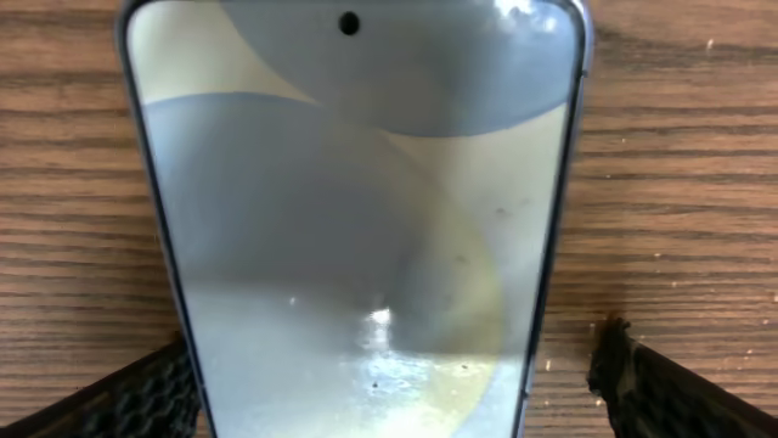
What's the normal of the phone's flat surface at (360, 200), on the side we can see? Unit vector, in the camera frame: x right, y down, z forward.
x=-0.01, y=0.36, z=-0.93
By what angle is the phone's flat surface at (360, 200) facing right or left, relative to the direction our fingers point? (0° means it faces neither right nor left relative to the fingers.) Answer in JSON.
{"direction": "none", "degrees": 0}
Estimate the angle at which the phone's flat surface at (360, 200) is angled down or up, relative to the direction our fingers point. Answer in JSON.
{"direction": "up", "degrees": 5}
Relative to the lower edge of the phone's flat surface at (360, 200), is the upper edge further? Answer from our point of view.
No
